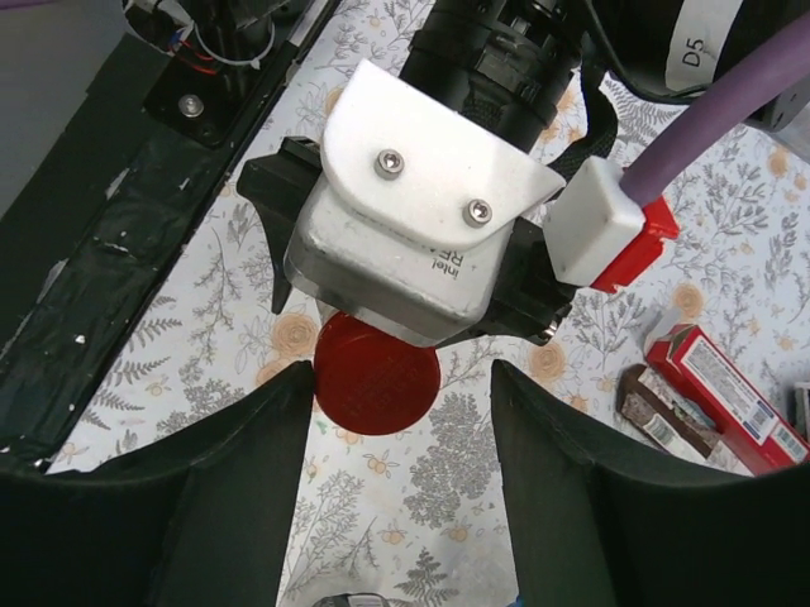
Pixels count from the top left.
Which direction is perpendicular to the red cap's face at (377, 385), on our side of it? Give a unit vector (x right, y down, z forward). [0.04, 0.41, -0.91]
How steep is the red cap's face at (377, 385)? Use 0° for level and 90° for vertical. 33 degrees
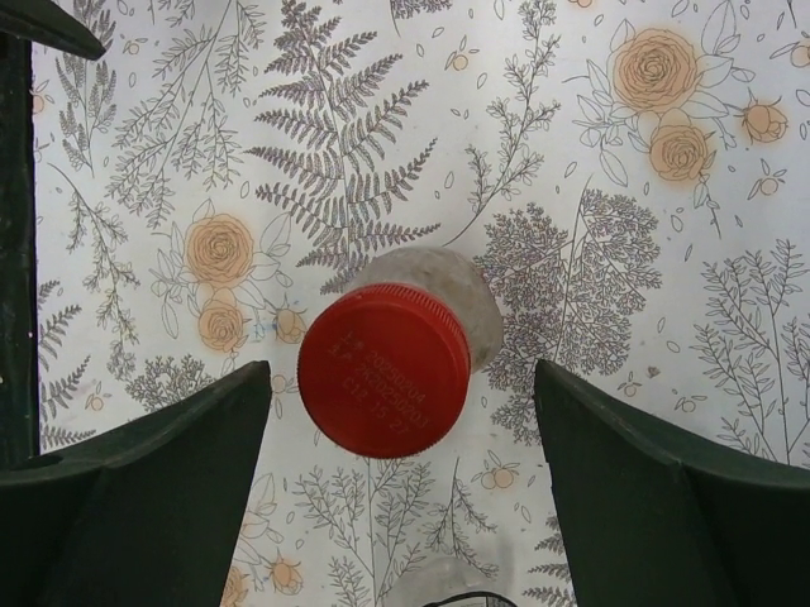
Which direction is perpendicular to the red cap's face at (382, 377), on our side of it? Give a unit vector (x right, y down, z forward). [-0.12, 0.12, -0.99]
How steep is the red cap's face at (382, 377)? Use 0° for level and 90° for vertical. 4 degrees
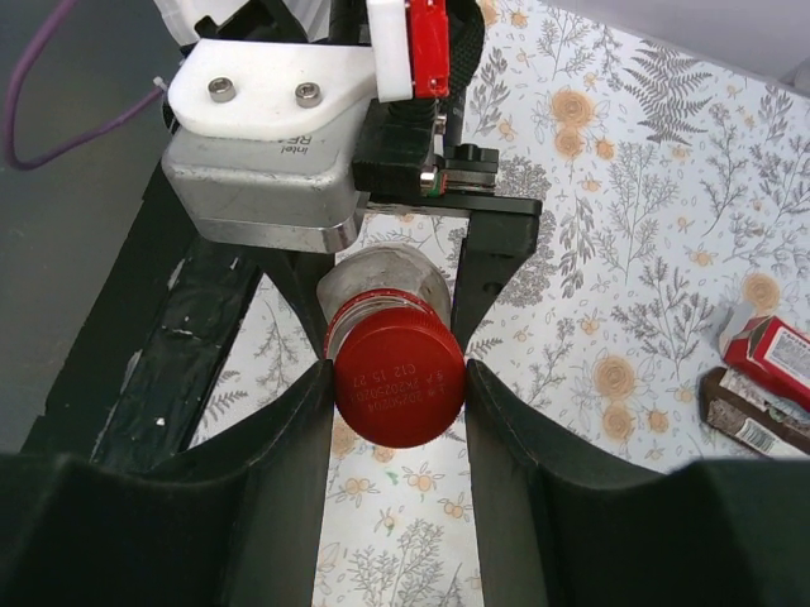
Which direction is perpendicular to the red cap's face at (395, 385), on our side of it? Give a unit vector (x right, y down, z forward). [-0.06, 0.25, -0.97]
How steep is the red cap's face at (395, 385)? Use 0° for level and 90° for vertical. 29 degrees
